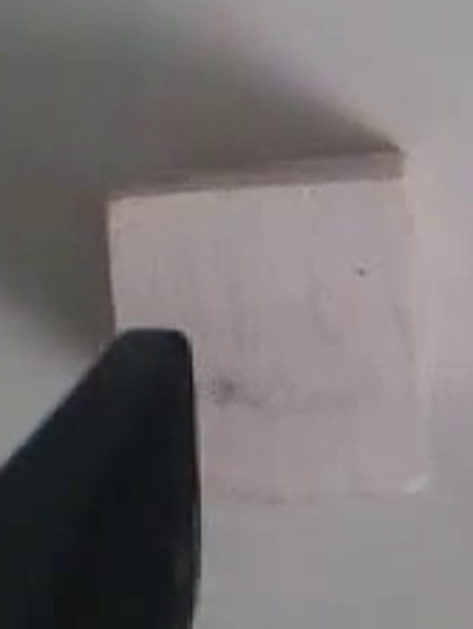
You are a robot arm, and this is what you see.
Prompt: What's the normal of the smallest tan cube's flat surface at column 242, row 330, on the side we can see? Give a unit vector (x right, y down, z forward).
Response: (-0.26, 0.13, -0.96)

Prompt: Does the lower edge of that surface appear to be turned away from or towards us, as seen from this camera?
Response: Away.

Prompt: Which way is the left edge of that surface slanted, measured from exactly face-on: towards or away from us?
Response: Away.

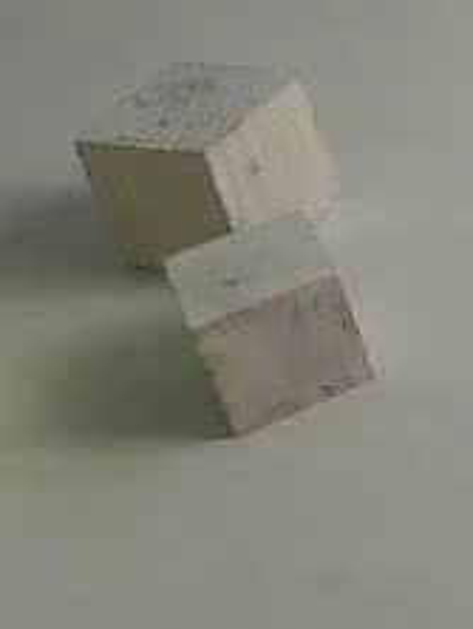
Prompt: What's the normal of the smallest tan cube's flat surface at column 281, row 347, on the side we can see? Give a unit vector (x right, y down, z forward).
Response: (0.20, 0.51, -0.84)

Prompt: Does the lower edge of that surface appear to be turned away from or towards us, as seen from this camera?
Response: Away.

